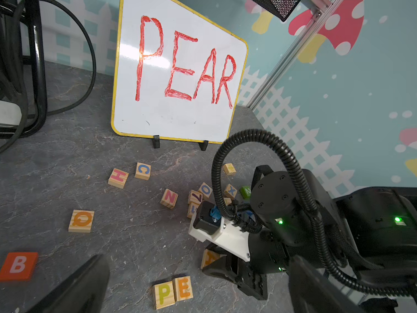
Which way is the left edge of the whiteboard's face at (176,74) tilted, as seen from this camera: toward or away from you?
Toward.
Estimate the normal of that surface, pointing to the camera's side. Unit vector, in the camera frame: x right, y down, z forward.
(0.60, 0.31, -0.73)
